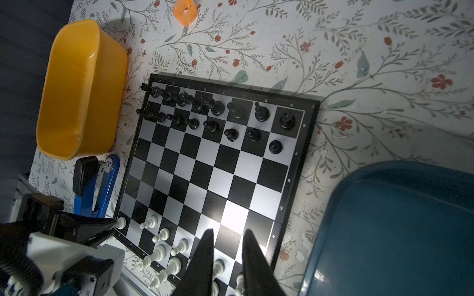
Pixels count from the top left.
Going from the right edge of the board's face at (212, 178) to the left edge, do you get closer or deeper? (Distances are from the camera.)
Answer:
Deeper
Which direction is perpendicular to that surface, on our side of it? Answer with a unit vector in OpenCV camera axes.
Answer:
(-0.33, -0.08, -0.94)
